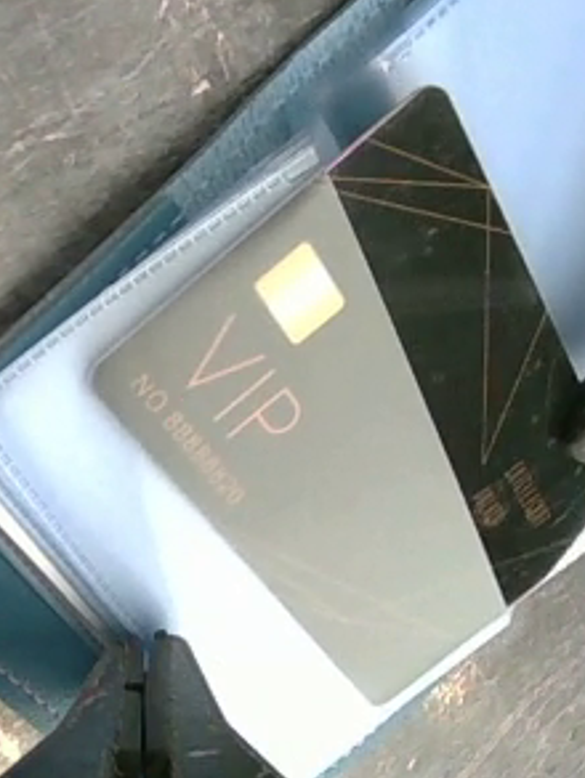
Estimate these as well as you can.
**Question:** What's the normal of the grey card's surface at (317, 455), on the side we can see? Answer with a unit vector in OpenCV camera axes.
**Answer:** (0.47, 0.37, -0.80)

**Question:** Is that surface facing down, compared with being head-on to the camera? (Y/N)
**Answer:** Y

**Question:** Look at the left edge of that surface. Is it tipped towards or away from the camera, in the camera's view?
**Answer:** towards

